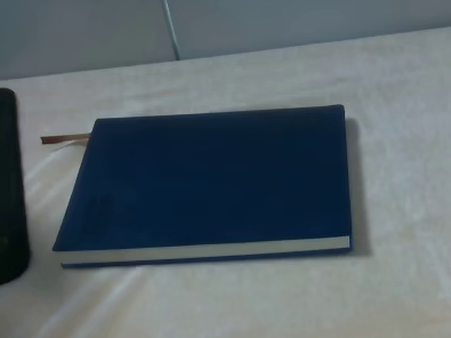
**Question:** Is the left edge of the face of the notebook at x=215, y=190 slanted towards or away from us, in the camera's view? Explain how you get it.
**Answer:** Normal (right, down, forward): x=-0.14, y=-0.76, z=-0.64
Result: Away

